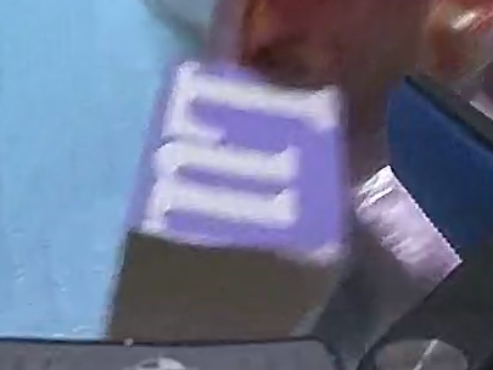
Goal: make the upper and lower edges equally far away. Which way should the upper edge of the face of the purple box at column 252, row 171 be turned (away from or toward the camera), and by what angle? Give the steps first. Normal (right, down, forward): x=0.10, y=-0.75, z=-0.65
Result: turn it 50° toward the camera
